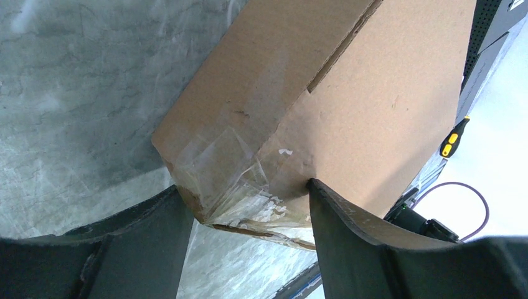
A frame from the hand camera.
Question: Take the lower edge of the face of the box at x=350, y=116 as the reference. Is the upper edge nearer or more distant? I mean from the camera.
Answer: nearer

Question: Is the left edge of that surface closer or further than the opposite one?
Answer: closer

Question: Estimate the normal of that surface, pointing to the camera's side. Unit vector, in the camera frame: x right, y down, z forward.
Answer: (0.62, 0.50, -0.61)

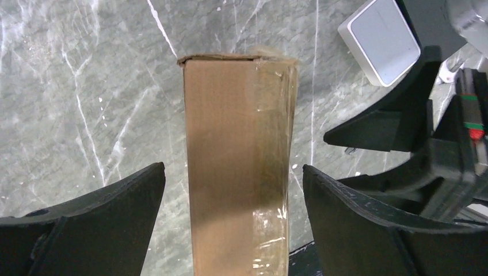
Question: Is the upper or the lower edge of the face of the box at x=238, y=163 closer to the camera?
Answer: the upper edge

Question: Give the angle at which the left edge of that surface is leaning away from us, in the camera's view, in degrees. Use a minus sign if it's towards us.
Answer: -8

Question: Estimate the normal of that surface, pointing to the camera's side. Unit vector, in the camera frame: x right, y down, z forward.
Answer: (0.15, 0.22, -0.96)

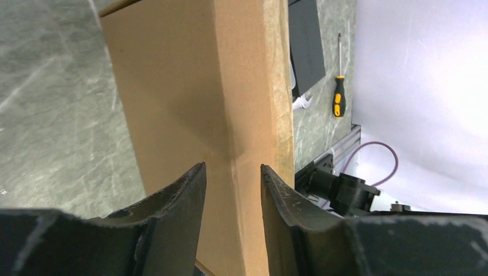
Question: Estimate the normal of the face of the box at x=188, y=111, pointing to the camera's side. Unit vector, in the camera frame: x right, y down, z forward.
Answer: (-0.70, 0.30, -0.65)

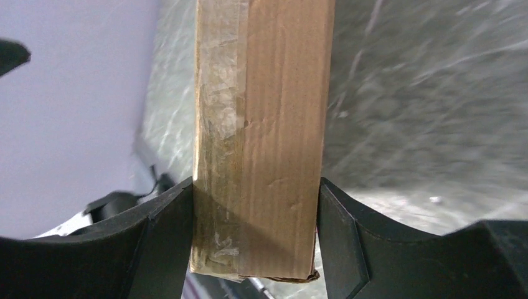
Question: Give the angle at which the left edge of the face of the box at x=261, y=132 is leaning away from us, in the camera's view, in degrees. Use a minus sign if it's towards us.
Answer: 4

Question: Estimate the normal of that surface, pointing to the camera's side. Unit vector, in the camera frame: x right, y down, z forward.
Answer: (-0.07, 0.07, -1.00)

